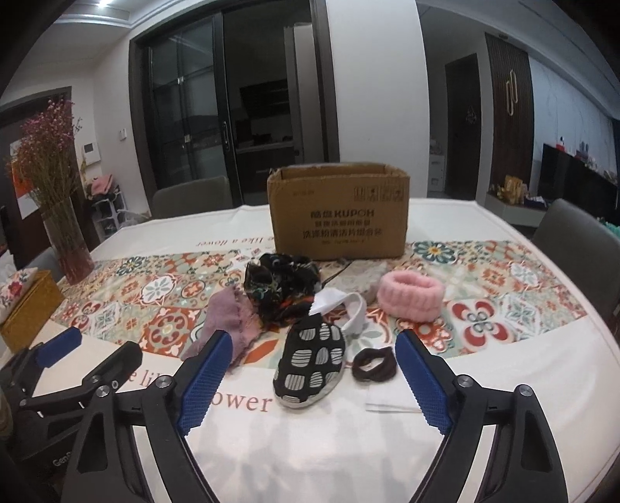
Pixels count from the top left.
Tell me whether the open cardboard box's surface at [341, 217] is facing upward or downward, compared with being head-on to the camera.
down
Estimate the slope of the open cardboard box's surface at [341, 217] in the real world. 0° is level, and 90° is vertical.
90 deg
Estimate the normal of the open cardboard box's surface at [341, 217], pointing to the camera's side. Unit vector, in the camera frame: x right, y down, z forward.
[-0.05, 0.49, -0.87]
